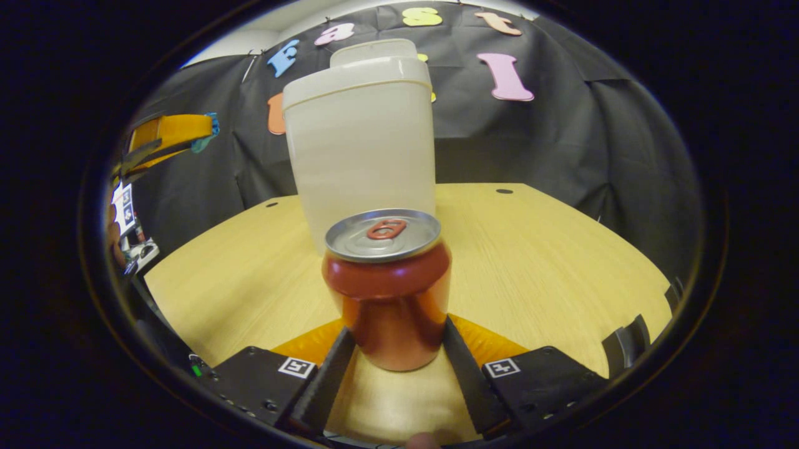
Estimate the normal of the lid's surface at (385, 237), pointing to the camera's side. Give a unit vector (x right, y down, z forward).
(-0.09, -0.89, -0.46)
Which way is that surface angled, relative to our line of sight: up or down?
Up.
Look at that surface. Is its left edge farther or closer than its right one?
Farther.
